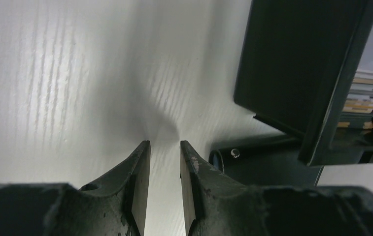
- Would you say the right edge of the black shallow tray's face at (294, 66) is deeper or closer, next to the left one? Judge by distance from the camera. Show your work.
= Normal (right, down, forward): [-0.96, -0.03, -0.28]
Result: closer
